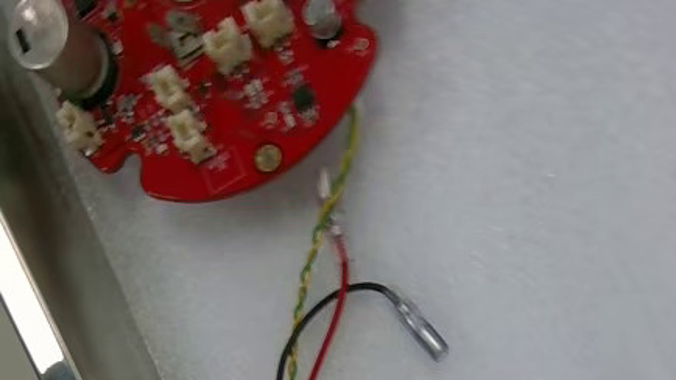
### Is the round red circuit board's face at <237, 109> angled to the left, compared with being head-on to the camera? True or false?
True.

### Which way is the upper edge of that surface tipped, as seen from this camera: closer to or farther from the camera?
Farther.

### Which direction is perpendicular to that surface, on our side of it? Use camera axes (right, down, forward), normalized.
x=-0.29, y=-0.27, z=-0.92

